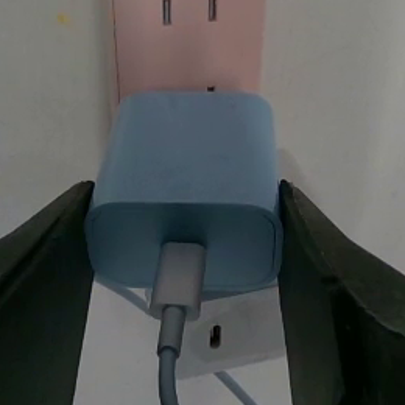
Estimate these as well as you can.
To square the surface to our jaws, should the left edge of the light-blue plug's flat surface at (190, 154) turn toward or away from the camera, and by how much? 0°
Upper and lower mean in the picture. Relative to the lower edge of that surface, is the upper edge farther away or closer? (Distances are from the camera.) Farther away
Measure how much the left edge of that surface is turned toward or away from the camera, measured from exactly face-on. 3° away
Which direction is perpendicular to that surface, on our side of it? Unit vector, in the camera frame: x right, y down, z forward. [-0.02, -0.75, -0.66]
